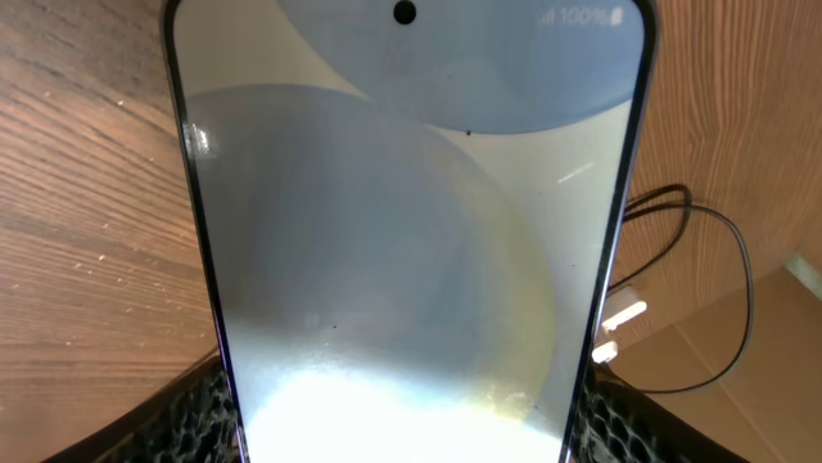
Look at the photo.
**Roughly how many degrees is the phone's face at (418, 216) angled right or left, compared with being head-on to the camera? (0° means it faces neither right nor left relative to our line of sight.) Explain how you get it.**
Normal (right, down, forward): [-0.03, 0.35, -0.94]
Result: 1 deg left

